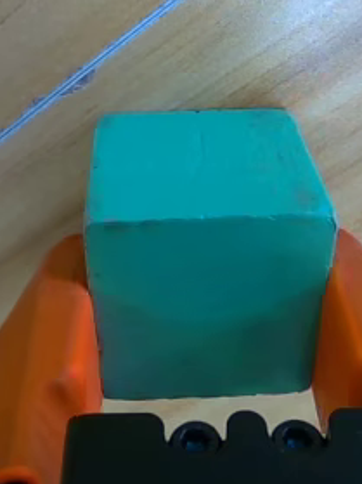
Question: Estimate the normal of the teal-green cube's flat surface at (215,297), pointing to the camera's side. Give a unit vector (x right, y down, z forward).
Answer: [0.05, 0.58, -0.81]

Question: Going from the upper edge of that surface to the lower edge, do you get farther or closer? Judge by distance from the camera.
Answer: Farther.

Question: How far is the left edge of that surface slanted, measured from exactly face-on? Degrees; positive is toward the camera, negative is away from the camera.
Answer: 6

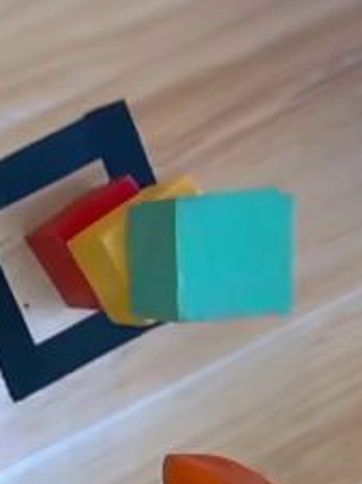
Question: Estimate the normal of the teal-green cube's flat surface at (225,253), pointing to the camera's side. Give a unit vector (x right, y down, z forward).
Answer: [0.43, -0.04, -0.90]

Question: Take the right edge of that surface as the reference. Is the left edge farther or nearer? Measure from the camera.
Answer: Nearer.

